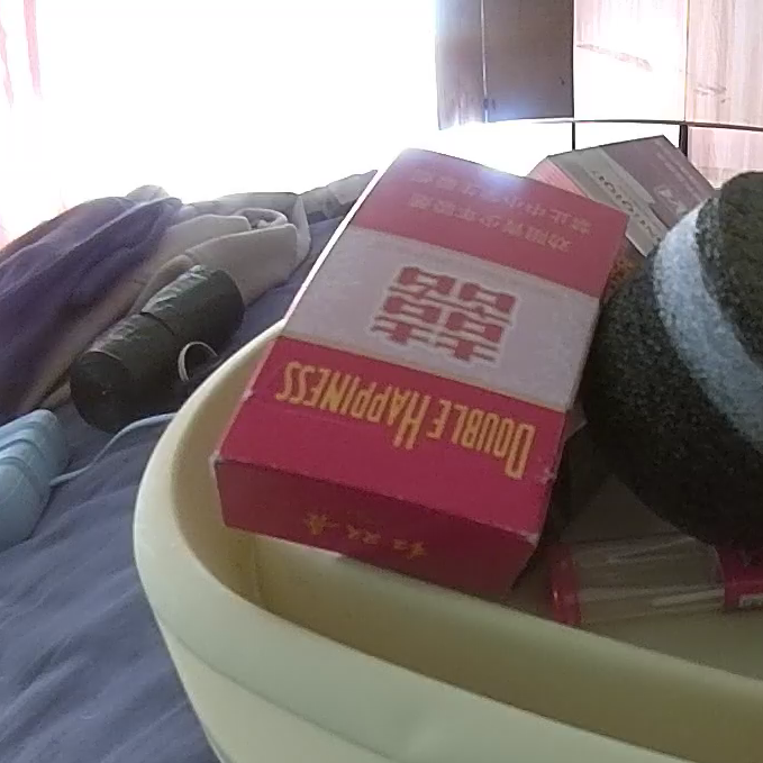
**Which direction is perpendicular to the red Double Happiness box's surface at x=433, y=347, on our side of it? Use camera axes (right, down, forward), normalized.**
[0.07, -0.55, -0.83]

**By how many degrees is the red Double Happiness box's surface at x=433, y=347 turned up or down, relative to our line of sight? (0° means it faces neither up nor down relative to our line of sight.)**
up by 36 degrees

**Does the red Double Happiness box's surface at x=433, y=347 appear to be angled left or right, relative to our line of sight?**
right

